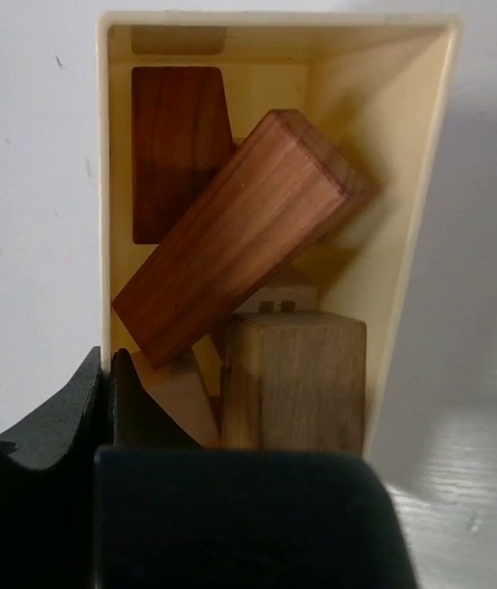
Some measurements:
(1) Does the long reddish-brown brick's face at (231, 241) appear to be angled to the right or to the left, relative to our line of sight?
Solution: left
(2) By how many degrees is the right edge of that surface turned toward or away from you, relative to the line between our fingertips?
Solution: 43° toward
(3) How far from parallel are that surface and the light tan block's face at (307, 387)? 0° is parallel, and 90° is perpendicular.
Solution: 50°
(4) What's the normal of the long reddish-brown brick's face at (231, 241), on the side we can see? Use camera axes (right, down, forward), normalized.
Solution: x=-0.50, y=0.11, z=-0.86
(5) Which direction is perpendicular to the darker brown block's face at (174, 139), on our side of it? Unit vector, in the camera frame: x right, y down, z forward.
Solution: x=0.22, y=0.14, z=-0.97
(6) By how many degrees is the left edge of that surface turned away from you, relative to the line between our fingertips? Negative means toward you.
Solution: 1
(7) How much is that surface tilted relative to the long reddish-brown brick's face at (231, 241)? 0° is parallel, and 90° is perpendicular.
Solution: 43°
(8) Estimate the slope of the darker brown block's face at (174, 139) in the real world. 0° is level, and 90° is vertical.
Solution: 46°
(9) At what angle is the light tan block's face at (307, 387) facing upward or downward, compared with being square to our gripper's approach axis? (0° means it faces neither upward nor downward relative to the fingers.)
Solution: 45° up
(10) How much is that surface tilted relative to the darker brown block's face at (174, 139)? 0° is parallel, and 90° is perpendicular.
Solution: 7°
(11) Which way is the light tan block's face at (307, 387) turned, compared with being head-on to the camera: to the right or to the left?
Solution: right
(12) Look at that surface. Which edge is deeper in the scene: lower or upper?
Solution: lower
